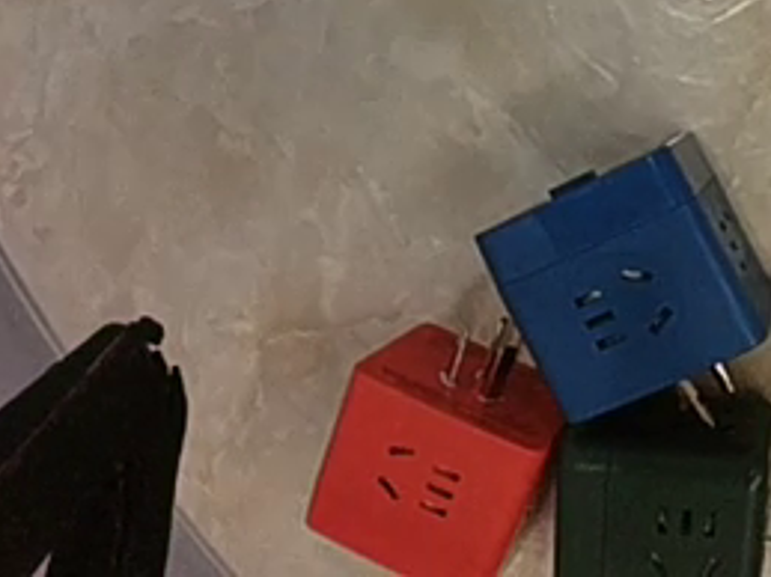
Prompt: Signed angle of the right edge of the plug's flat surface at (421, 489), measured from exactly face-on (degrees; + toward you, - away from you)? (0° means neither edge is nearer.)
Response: 25

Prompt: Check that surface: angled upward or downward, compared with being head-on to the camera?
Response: Down.

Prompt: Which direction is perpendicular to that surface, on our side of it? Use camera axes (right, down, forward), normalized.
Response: [-0.42, 0.19, -0.89]

